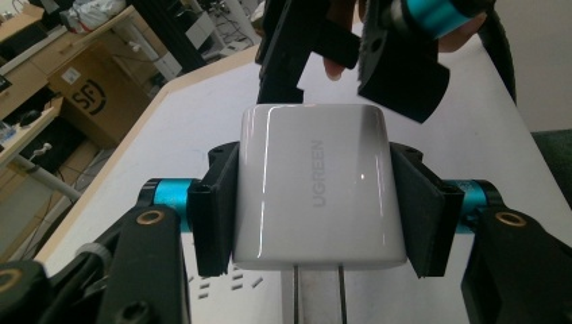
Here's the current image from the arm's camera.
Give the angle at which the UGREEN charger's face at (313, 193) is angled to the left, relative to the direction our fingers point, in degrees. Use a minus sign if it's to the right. 4
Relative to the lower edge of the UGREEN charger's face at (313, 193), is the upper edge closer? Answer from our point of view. no
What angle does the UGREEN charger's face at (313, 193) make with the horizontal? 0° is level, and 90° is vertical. 31°
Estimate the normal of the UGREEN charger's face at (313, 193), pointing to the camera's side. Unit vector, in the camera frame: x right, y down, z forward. (-0.05, -0.40, -0.91)
